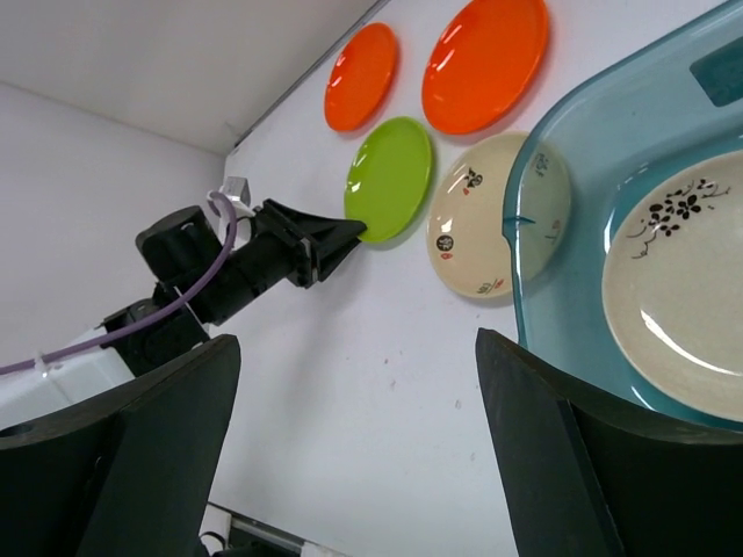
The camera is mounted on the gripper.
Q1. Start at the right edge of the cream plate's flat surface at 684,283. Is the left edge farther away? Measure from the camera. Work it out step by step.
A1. Normal (right, down, forward): (-0.69, -0.17, -0.70)
Result: yes

